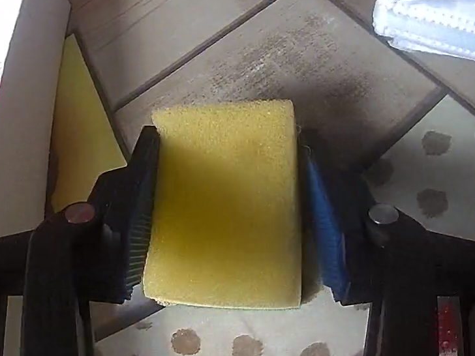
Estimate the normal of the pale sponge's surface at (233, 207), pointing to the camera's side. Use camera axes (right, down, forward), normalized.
(-0.12, -0.15, -0.98)

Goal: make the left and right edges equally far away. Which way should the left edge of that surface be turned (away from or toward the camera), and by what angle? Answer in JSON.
{"turn": "toward", "degrees": 8}

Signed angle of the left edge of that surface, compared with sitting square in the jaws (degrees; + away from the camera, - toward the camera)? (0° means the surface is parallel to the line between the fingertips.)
9

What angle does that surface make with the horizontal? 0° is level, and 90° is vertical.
16 degrees

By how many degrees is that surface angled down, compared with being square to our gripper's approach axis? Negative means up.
-43

